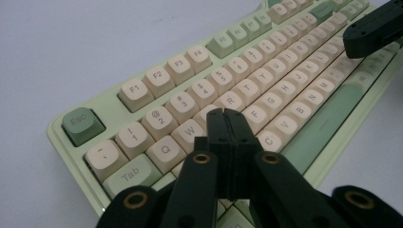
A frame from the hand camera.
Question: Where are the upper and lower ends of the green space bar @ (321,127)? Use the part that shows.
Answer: (356,85) and (290,165)

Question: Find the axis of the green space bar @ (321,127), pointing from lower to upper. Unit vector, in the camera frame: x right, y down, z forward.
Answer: [0.72, -0.54, 0.43]

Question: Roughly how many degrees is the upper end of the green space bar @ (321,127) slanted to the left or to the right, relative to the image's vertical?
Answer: 40 deg to the right

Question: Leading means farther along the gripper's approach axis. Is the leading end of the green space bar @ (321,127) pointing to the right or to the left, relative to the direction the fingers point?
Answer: To the right

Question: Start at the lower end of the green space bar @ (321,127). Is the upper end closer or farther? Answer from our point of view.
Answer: Farther

